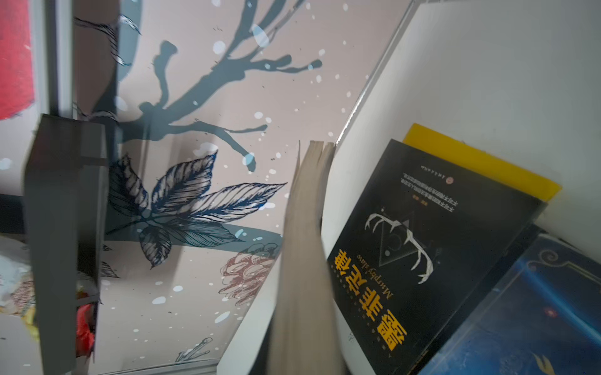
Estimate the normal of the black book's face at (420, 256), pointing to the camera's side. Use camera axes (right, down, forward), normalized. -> [-0.83, -0.22, -0.51]
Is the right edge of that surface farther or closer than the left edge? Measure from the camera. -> closer
